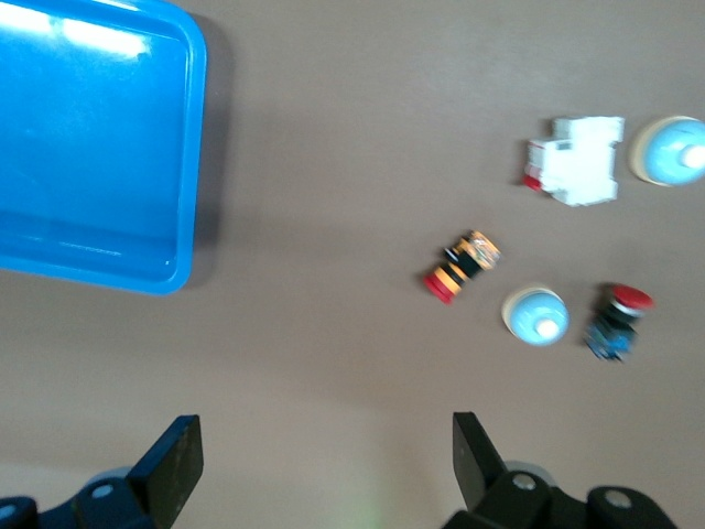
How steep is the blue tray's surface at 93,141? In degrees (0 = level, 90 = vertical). 0°.
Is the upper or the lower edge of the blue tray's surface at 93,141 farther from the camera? Lower.
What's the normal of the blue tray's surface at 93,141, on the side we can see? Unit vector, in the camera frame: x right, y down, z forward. x=0.00, y=0.37, z=-0.93
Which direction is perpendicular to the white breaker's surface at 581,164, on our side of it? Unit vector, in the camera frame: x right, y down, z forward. x=0.00, y=0.37, z=-0.93
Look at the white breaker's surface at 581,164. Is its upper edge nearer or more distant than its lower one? Nearer.
